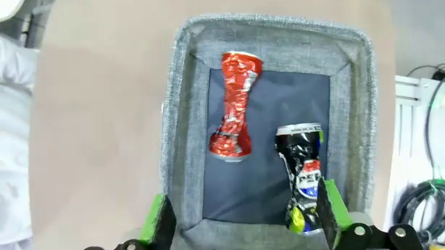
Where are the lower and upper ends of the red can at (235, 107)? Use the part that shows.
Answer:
(226, 161) and (245, 52)
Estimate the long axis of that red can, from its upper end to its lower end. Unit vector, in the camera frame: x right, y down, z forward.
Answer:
x=-0.17, y=0.99, z=-0.02
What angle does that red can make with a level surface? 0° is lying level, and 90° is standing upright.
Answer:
2°
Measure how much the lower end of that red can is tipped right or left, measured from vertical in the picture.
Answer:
left by 9°
